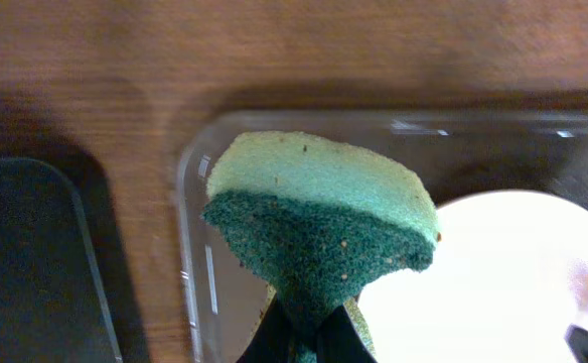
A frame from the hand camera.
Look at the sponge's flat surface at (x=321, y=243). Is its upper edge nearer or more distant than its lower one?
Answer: nearer
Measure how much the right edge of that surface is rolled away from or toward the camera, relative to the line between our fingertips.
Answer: 4 deg toward
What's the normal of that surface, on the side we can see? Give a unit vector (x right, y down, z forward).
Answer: (-0.12, 0.30, -0.95)
